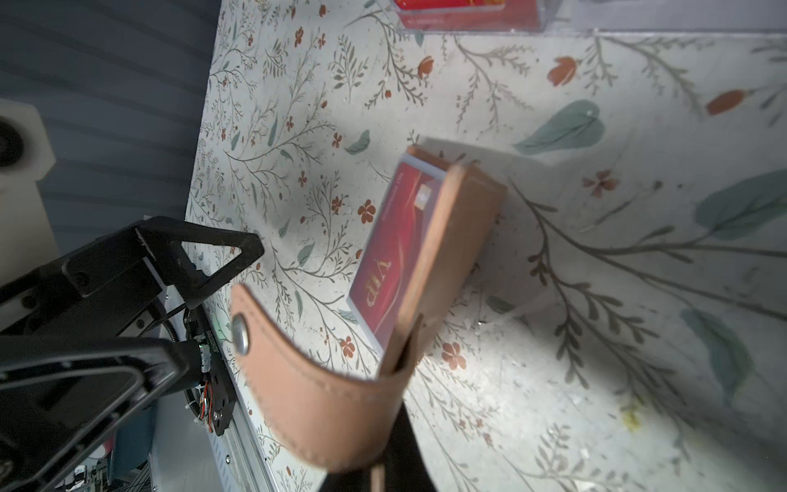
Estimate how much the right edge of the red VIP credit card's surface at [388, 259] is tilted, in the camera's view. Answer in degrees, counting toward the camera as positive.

47

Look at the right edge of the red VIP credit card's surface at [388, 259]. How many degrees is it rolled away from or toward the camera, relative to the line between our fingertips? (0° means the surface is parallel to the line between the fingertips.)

49 degrees toward the camera

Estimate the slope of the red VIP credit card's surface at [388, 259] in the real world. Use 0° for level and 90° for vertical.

8 degrees

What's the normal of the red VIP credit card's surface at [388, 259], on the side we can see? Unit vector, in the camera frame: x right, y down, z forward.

[-0.71, -0.12, -0.69]

